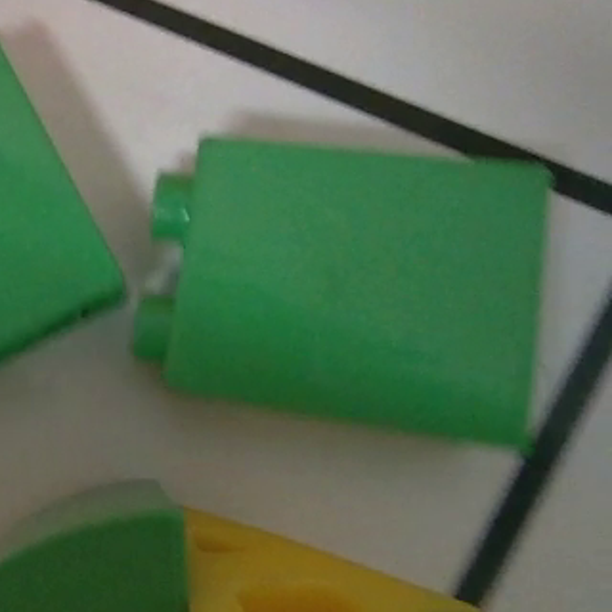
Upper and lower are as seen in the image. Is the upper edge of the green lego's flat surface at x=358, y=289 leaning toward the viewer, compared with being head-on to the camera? no
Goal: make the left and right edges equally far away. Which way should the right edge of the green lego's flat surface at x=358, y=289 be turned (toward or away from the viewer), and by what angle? turn it 11° toward the viewer
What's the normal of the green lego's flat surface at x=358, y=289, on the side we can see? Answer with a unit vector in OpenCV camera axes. [0.14, -0.13, -0.98]
